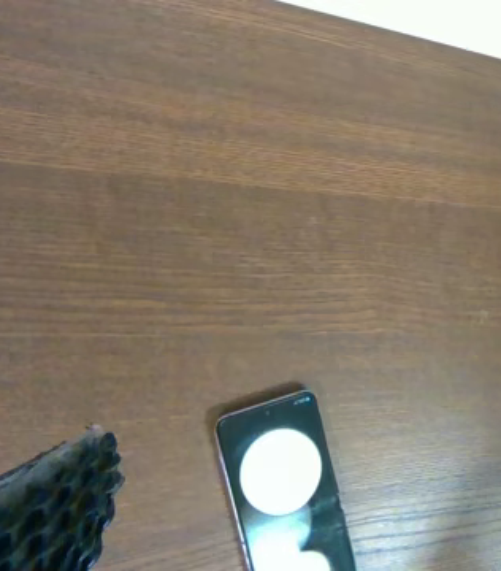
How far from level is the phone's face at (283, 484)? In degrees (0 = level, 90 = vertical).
1°
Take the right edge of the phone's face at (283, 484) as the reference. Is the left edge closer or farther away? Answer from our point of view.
closer
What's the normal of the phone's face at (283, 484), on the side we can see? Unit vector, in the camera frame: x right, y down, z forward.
[0.20, -0.10, -0.97]
